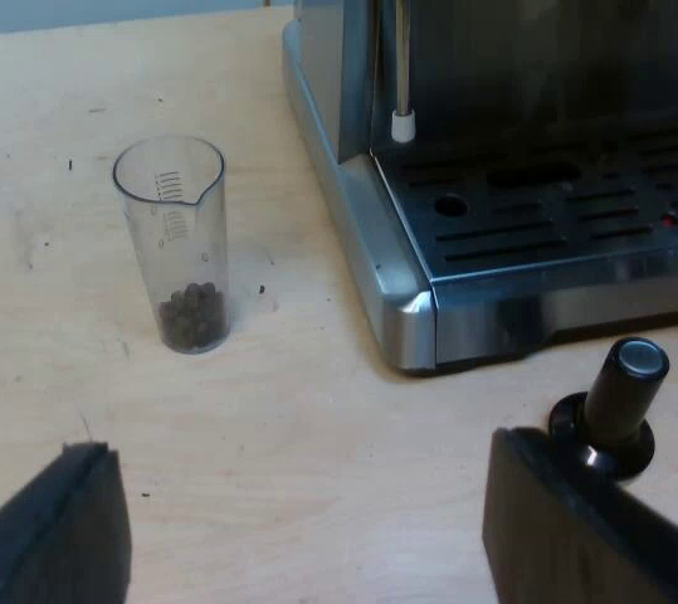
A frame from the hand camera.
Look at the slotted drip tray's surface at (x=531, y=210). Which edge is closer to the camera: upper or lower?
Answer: lower
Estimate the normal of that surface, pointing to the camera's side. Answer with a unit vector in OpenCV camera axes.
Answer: [0.04, -0.69, -0.72]
